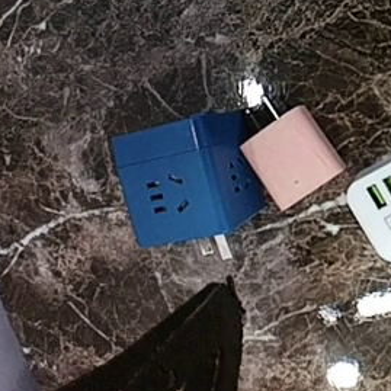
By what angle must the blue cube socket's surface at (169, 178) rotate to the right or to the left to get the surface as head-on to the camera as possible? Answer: Turn it right by 30 degrees.
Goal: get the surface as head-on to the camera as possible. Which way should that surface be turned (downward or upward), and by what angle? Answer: Turn it up by 11 degrees.
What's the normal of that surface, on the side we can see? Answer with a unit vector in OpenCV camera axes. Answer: (-0.45, 0.20, -0.87)
